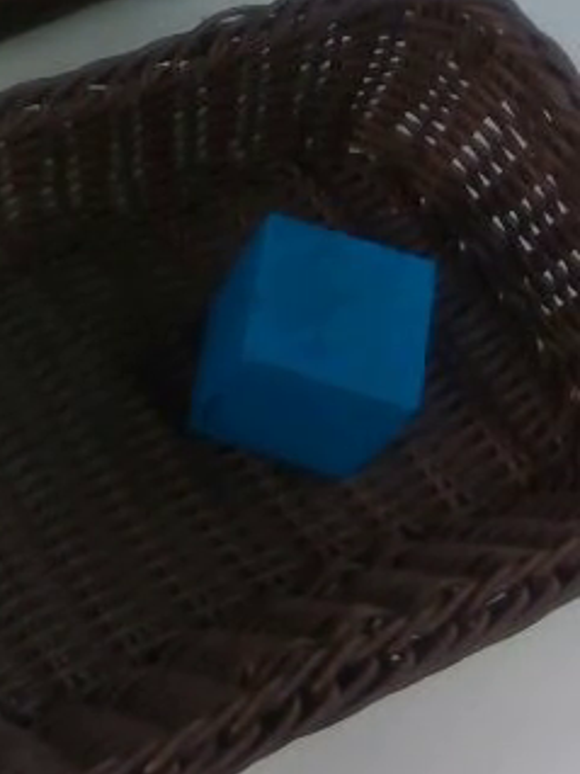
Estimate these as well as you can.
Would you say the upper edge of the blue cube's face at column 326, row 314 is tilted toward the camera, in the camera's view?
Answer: No
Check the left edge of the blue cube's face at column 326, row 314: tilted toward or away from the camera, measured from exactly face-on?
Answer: Toward
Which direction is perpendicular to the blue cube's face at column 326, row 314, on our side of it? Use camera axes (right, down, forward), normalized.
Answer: (0.35, -0.44, -0.83)
